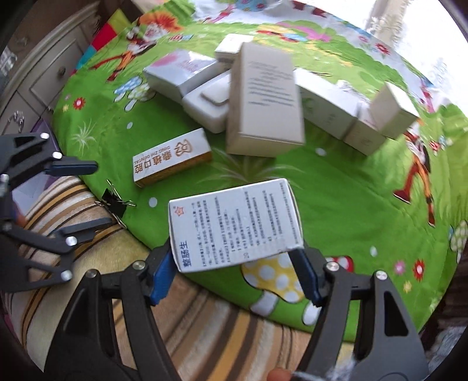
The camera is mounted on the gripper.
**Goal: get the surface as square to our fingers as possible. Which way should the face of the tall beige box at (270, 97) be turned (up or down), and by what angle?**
turn it down by 19°

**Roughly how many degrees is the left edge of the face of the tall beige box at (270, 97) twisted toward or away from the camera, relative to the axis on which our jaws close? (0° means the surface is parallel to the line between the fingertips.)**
toward the camera by 13°

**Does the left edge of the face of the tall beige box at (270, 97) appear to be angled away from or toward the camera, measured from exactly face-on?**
toward the camera

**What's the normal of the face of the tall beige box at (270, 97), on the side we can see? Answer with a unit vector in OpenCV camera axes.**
(0.21, -0.03, -0.98)

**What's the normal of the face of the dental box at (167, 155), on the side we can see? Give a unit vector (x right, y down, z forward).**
(-0.03, -0.31, -0.95)

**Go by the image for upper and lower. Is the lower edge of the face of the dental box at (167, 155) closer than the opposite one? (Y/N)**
Y

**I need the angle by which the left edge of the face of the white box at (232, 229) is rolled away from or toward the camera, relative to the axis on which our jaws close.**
0°

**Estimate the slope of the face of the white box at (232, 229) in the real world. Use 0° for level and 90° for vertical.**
3°

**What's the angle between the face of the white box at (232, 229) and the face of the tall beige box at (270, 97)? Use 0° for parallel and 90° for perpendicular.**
19°

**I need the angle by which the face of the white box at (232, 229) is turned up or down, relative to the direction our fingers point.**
up by 33°

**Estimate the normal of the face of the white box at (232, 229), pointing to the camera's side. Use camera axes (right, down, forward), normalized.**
(0.00, -0.28, -0.96)

